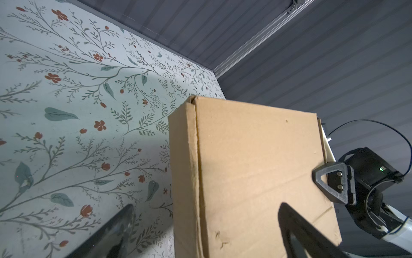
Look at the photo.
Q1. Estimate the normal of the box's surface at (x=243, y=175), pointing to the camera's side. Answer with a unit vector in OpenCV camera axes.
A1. [0.56, -0.17, -0.81]

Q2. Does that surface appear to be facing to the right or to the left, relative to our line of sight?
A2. to the right

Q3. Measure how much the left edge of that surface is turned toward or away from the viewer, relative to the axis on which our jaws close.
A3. 34° toward the viewer

